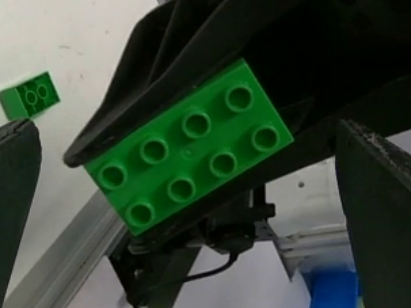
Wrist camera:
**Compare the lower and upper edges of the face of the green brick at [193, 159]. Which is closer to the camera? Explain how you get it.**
Normal (right, down, forward): [0.03, 0.33, -0.94]
Result: The upper edge.

